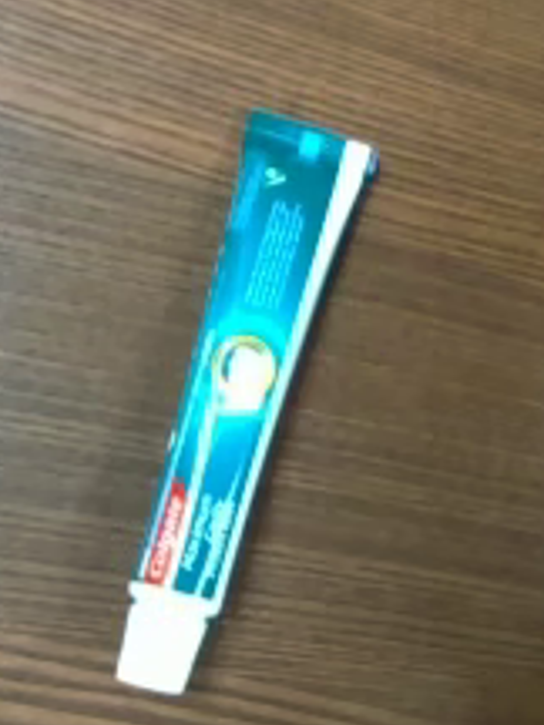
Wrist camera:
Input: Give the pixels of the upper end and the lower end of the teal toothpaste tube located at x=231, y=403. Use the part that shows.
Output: x=312, y=128 and x=148, y=689
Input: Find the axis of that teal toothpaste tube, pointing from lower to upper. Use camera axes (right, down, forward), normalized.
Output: x=0.26, y=-0.93, z=0.24
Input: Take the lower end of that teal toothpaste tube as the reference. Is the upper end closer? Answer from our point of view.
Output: No.
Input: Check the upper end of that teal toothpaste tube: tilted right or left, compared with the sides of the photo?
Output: Right.
